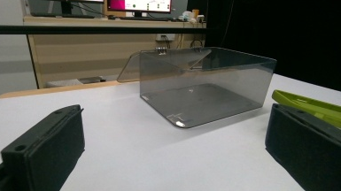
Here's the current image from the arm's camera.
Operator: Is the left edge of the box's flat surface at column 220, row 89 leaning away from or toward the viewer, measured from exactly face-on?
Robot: toward
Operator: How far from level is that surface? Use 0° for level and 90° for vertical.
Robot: 89°
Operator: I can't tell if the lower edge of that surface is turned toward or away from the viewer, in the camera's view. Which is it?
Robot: away
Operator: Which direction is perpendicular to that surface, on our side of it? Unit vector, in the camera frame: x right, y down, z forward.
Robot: x=0.54, y=0.36, z=-0.76
